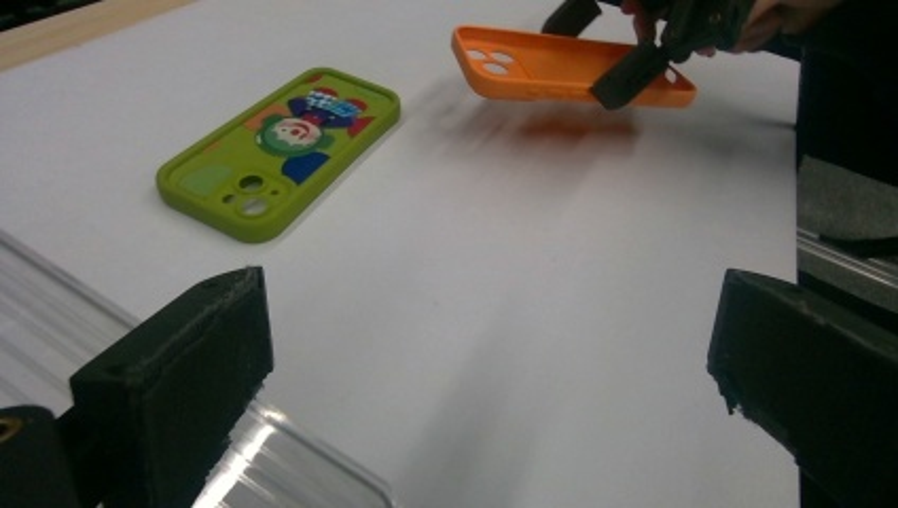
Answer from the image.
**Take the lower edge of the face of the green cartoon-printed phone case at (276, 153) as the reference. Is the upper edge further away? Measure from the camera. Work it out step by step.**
Normal (right, down, forward): [0.12, -0.64, -0.76]
Result: Yes

